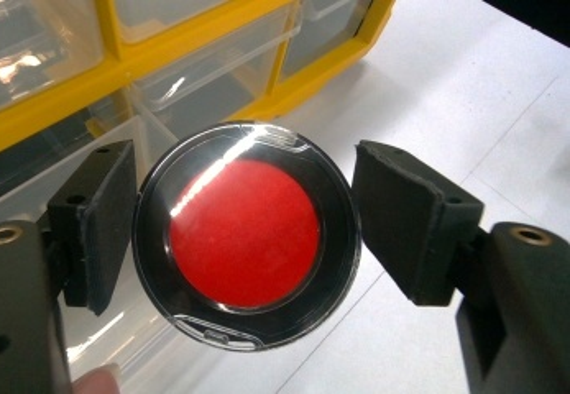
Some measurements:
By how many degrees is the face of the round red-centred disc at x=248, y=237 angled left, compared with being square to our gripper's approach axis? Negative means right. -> -1
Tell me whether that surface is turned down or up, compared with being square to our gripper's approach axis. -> Up
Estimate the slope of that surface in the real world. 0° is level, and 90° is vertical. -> 19°
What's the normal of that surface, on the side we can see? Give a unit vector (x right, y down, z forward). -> [0.18, -0.18, -0.97]
